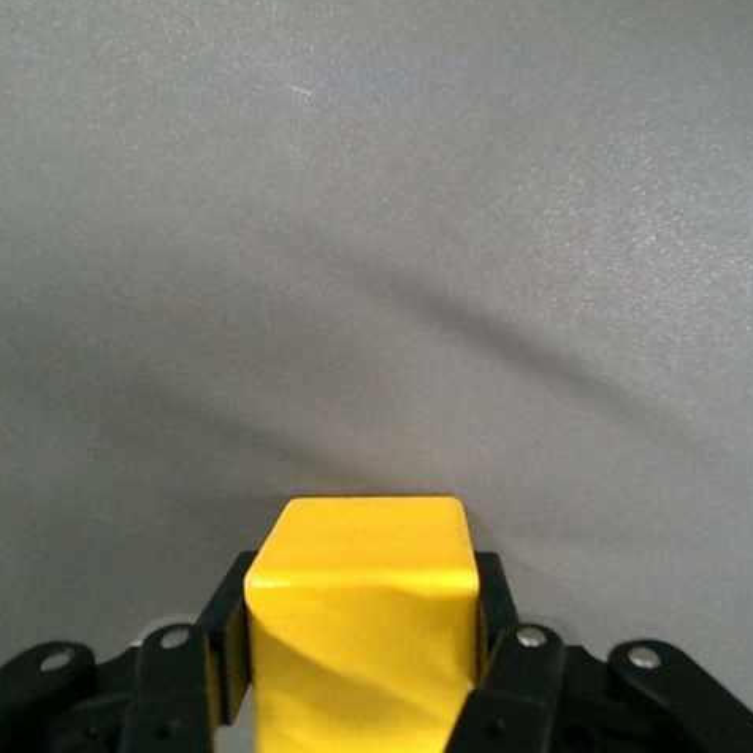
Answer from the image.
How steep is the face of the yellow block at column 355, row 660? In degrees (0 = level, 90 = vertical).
2 degrees
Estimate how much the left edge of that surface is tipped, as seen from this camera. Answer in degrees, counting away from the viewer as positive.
2
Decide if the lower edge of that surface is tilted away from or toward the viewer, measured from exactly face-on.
Away from the viewer
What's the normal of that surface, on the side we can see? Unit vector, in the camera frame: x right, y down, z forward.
x=-0.01, y=0.16, z=-0.99
